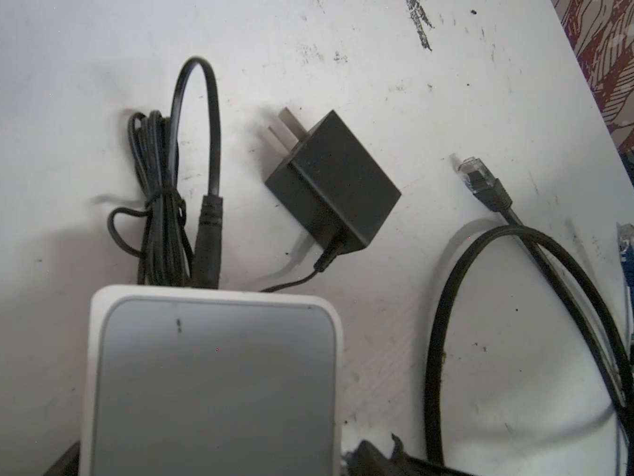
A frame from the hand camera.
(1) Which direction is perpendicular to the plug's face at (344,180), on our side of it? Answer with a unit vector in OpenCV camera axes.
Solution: x=0.62, y=-0.21, z=-0.76
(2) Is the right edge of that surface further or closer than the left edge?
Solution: Further.
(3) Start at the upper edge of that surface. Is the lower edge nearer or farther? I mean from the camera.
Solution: Nearer.
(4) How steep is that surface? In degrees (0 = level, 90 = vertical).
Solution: 5°.
